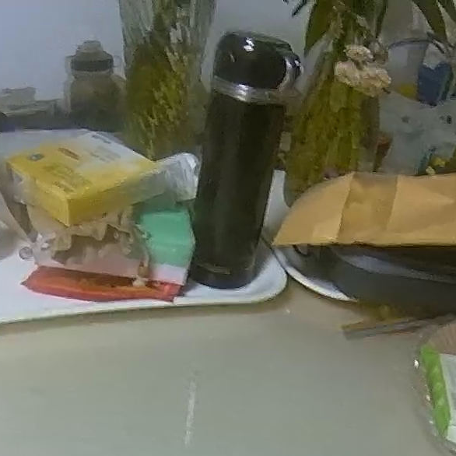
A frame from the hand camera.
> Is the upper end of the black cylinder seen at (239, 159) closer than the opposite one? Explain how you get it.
Ends: upper (259, 34); lower (217, 287)
Axis, lower to upper (right, down, forward): (0.16, -0.87, -0.47)
Result: Yes
